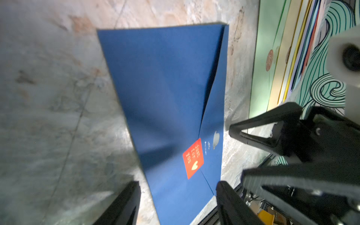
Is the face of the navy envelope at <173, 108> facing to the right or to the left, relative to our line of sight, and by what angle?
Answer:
Right by 39 deg
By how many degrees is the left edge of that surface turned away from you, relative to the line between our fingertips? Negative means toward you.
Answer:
-39
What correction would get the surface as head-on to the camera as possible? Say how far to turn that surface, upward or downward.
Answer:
Turn it up by 19 deg
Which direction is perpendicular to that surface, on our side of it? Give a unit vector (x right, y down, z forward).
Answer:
(0.64, 0.28, -0.72)
